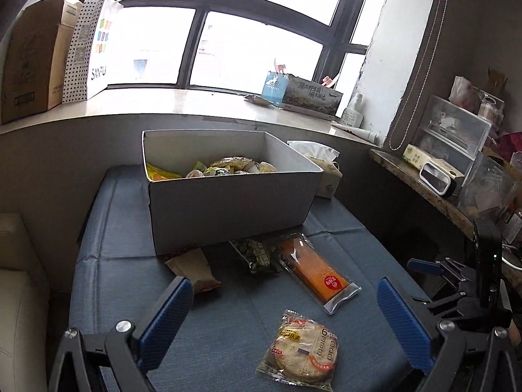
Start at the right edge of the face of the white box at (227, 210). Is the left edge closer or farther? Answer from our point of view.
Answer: closer
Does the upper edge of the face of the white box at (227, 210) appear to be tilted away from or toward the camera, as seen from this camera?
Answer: toward
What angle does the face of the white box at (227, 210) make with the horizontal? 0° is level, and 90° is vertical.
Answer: 90°
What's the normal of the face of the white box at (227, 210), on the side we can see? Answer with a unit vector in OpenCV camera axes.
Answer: (0.50, 0.53, -0.69)
